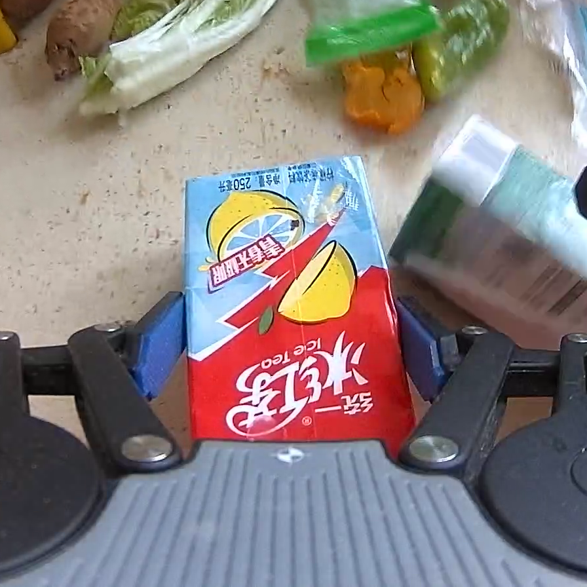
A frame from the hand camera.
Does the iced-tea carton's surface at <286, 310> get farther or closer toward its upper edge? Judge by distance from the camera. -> Farther
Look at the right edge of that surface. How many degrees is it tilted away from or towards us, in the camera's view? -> 7 degrees towards us
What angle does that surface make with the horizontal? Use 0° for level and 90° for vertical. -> 6 degrees
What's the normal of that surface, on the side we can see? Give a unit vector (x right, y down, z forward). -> x=-0.10, y=-0.34, z=-0.94
